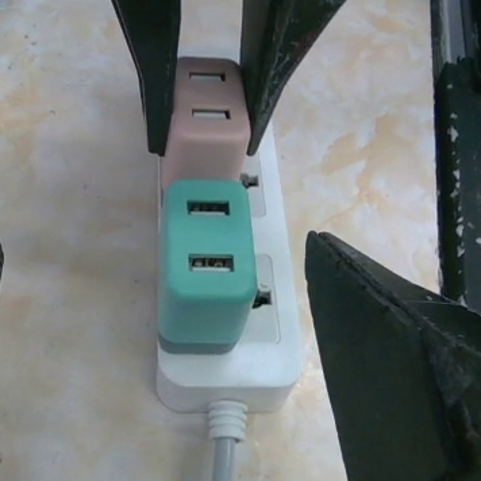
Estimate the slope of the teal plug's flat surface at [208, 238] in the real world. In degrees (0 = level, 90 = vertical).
4 degrees
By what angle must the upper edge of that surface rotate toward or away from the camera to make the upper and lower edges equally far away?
Turn it 29 degrees toward the camera
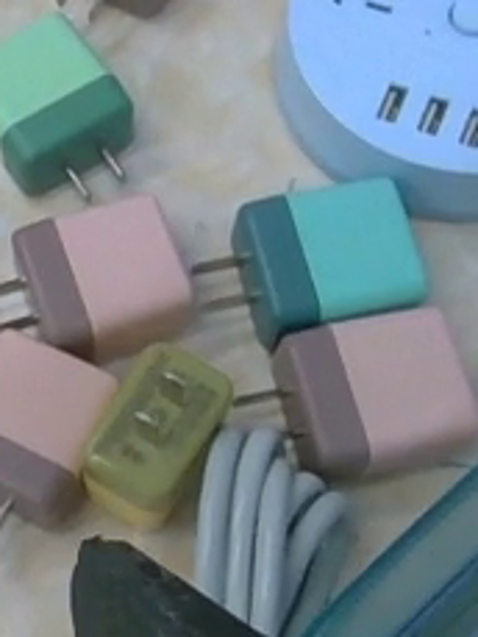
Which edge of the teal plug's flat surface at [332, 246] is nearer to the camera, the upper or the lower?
Lower
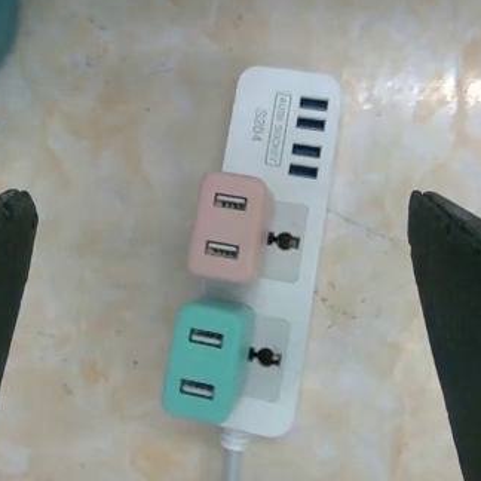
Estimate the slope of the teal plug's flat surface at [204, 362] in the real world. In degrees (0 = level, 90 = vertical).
2 degrees
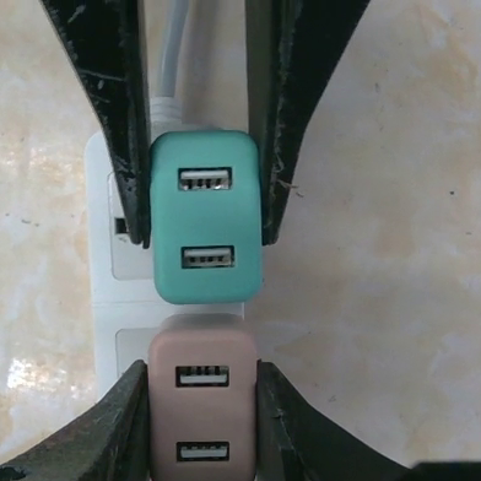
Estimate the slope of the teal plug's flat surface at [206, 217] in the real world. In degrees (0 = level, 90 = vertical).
1 degree
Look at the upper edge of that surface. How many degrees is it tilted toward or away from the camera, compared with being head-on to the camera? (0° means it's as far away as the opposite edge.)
2 degrees away
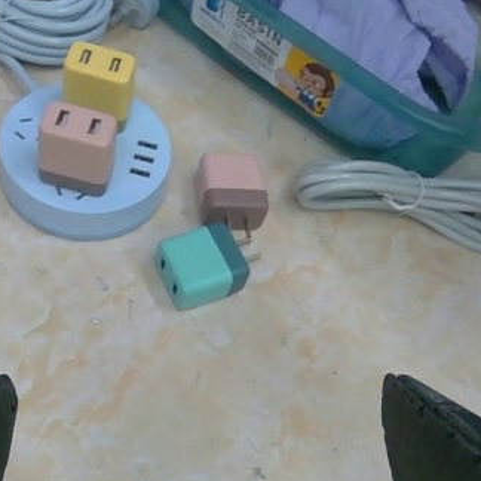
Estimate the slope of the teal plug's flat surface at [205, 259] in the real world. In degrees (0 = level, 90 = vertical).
2 degrees
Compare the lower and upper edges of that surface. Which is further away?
Upper
